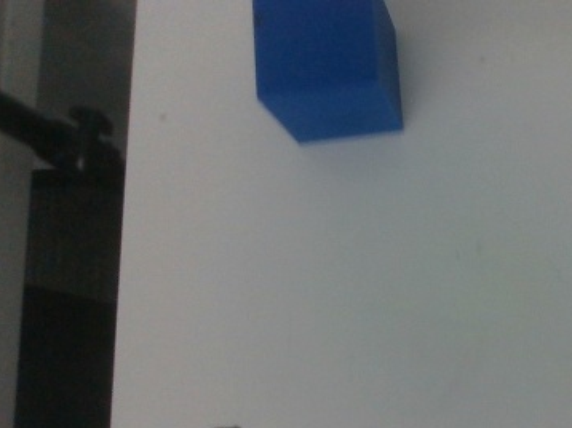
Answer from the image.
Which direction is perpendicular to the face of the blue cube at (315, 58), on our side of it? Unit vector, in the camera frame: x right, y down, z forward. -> x=-0.38, y=-0.25, z=-0.89
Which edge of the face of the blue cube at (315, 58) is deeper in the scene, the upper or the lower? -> the upper edge
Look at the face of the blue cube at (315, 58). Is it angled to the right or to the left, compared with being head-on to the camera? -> to the left
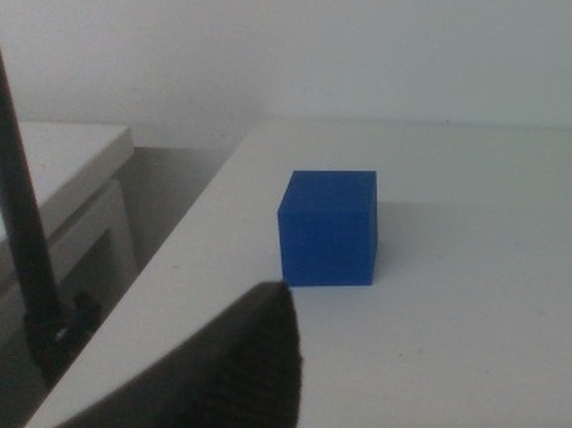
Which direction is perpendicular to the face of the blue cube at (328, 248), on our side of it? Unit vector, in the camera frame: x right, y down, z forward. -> x=-0.21, y=0.53, z=-0.82
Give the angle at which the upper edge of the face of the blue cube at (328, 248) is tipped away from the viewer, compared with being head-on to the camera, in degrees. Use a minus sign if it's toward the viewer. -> -35
